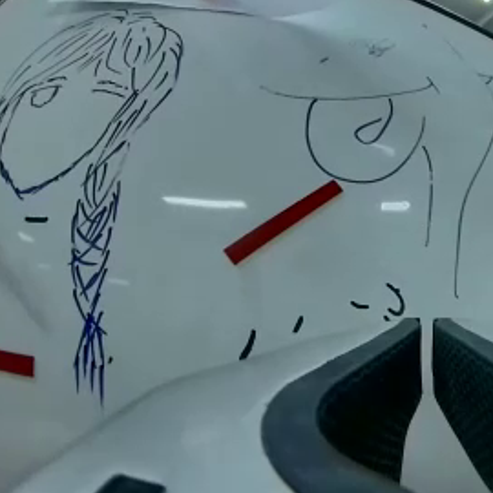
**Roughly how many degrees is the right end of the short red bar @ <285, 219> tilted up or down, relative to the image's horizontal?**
up by 34°

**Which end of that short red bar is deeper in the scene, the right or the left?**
the right end

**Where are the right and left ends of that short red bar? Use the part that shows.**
<339, 184> and <228, 257>

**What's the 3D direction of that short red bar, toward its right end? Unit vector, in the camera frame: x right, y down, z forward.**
x=0.82, y=-0.57, z=0.12

